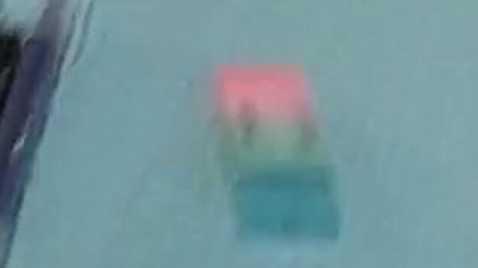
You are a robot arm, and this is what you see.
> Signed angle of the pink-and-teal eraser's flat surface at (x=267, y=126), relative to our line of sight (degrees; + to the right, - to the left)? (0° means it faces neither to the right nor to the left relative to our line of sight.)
6
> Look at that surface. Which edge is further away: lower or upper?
upper
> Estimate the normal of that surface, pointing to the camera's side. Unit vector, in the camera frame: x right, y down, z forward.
(0.04, -0.80, -0.59)
